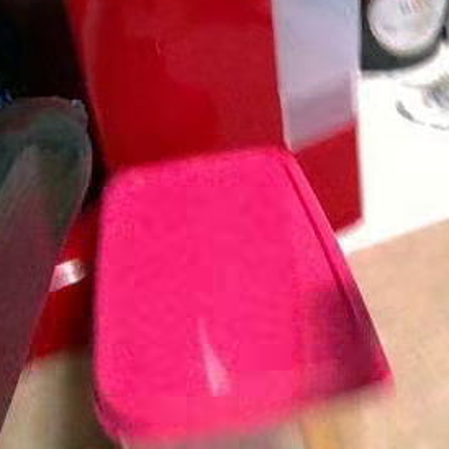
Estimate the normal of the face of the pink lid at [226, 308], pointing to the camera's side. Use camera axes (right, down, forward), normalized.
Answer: (-0.14, -0.77, -0.62)
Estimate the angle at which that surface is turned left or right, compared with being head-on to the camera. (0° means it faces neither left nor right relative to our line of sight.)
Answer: 11 degrees left
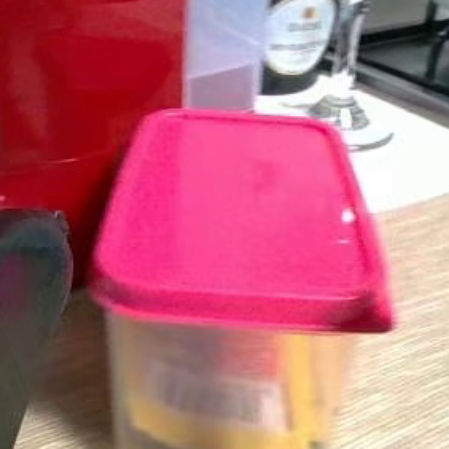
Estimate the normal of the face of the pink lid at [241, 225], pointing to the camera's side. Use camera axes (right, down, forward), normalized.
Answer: (0.05, -0.83, -0.56)
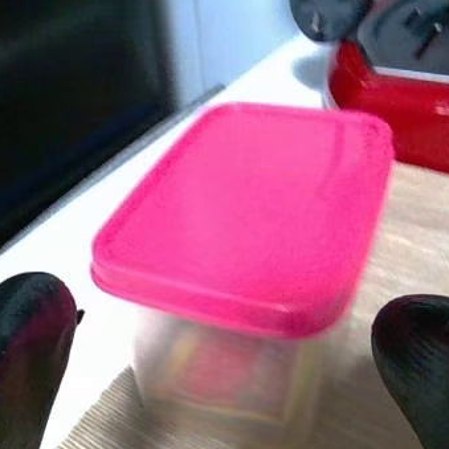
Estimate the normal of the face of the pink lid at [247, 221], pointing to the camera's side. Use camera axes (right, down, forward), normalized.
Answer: (-0.08, -0.80, -0.60)
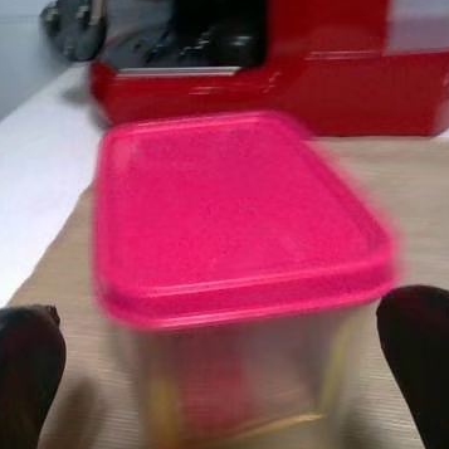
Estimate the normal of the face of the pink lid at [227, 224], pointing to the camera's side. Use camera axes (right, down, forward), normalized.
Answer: (-0.03, -0.86, -0.51)
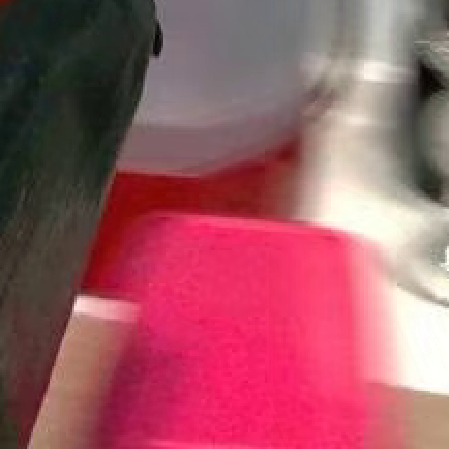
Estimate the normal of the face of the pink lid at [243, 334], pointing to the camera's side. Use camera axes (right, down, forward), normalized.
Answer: (0.07, -0.86, -0.50)
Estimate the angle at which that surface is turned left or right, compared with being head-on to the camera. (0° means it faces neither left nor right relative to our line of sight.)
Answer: 8 degrees right
